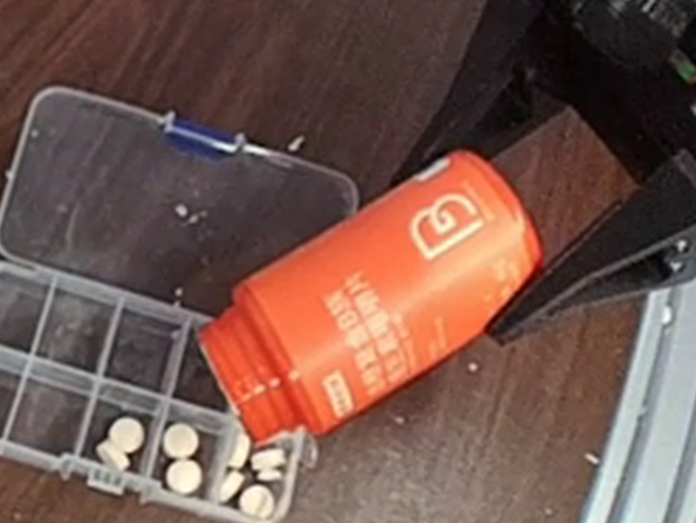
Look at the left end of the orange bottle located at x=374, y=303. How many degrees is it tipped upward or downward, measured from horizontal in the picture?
Down by 32 deg.
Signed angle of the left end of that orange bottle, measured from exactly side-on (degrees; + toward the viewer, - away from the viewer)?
12
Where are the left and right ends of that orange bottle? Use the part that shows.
x=224, y=391 and x=521, y=207
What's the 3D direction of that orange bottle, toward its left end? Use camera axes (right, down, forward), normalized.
(-0.85, 0.49, -0.19)
